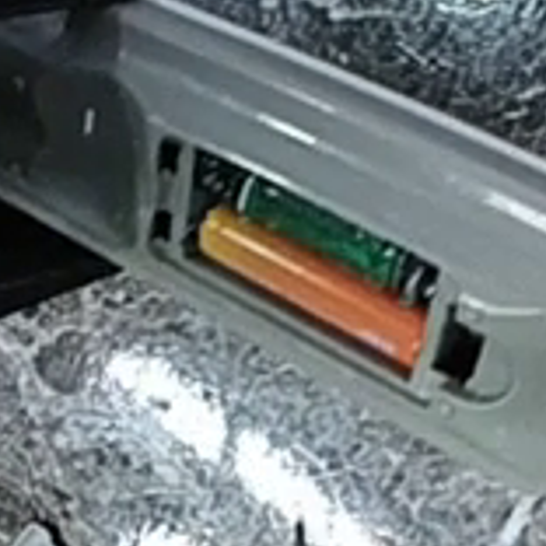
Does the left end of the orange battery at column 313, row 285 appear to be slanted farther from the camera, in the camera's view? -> Yes
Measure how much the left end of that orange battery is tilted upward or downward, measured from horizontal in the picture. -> Up by 29 degrees
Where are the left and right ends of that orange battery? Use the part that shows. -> column 202, row 223 and column 424, row 348
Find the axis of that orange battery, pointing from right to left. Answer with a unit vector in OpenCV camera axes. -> (-0.77, -0.44, 0.46)
